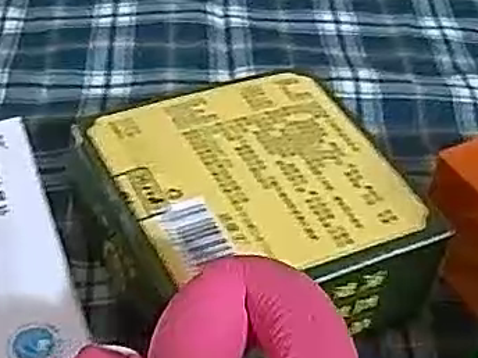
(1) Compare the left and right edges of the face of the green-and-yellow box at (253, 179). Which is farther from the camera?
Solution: right
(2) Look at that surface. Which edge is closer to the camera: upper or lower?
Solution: lower
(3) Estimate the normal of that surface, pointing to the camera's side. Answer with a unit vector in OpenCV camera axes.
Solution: [0.10, -0.73, -0.68]
